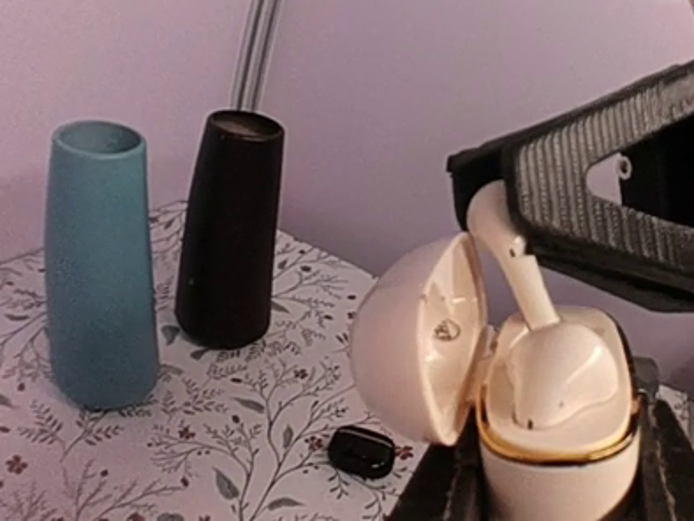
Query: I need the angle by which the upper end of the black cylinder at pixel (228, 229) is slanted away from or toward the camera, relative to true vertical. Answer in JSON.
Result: {"direction": "away", "degrees": 2}
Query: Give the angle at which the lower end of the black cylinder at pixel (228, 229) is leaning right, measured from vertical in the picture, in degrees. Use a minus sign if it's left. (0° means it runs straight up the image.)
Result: -6
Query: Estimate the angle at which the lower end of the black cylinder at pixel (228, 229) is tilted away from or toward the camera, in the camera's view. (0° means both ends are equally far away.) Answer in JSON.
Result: {"direction": "away", "degrees": 27}
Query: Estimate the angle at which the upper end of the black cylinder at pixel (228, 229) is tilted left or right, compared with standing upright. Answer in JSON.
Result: {"direction": "left", "degrees": 1}
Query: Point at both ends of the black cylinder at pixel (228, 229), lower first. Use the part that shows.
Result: (220, 348) and (244, 111)
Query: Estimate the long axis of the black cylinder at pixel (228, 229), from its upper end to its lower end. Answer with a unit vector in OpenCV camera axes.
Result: (-0.17, 0.88, 0.45)
